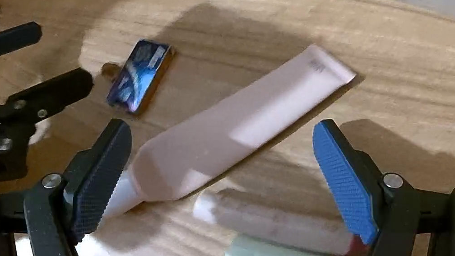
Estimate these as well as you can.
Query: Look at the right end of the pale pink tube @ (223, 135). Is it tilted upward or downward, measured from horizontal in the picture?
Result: Up
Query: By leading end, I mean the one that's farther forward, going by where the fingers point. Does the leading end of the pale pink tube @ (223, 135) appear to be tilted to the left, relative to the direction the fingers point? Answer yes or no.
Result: No
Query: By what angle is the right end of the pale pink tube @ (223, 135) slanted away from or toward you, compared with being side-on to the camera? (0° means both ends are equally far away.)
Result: 2° away
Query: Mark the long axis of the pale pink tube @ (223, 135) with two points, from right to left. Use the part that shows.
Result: (340, 53) and (99, 206)
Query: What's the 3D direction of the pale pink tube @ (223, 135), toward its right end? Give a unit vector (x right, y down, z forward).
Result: (0.84, -0.54, 0.06)
